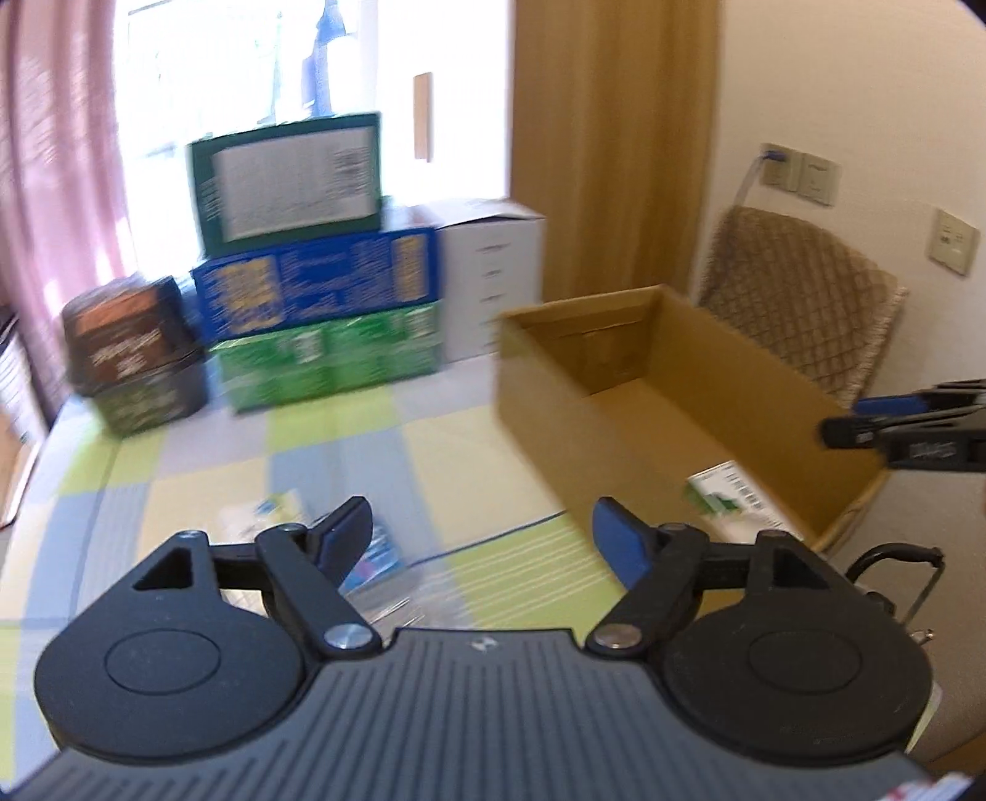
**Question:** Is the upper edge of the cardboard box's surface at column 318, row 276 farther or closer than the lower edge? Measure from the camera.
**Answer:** closer

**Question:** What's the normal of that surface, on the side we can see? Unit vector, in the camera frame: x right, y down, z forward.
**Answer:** x=0.39, y=0.55, z=-0.74

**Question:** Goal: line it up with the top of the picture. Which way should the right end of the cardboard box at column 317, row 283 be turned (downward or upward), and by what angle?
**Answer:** turn it down by 10°

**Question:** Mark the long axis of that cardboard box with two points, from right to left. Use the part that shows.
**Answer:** column 440, row 265 and column 196, row 308

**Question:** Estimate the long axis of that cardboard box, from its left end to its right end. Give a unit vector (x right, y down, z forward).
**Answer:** x=0.92, y=-0.20, z=0.33

